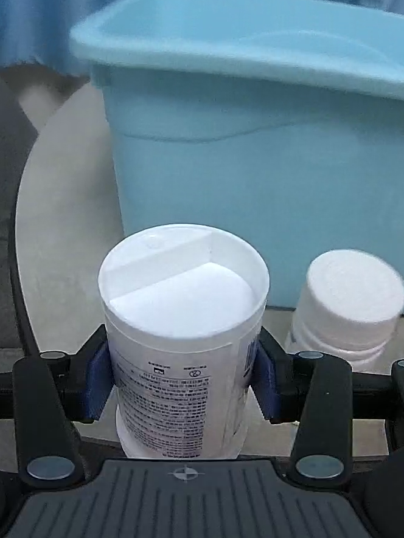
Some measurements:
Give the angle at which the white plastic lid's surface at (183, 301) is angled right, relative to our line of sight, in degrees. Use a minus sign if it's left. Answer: 1
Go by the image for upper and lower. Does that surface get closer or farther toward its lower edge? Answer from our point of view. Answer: Closer.
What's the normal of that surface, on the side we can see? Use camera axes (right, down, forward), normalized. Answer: (0.04, -0.73, -0.69)
